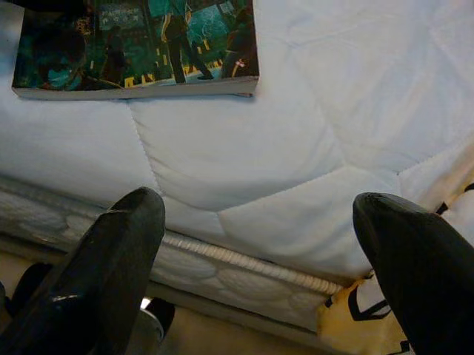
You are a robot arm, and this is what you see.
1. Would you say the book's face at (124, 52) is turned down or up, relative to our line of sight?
Up
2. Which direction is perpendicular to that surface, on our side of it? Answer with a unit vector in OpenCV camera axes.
[0.04, -0.26, -0.97]
